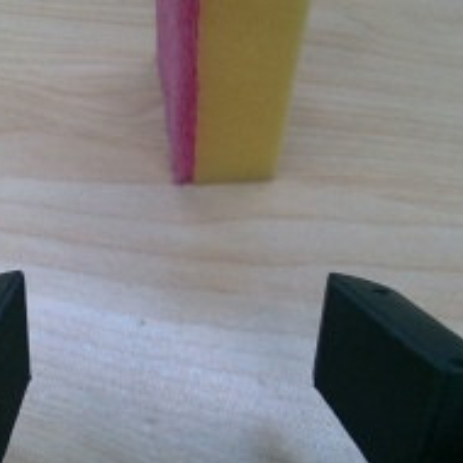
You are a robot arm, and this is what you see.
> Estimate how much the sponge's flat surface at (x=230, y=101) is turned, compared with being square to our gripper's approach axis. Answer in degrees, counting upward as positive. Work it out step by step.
Normal (right, down, forward): (0.13, 0.77, -0.63)
Fingers: (-0.18, -0.20, 0.96)
Result: -39
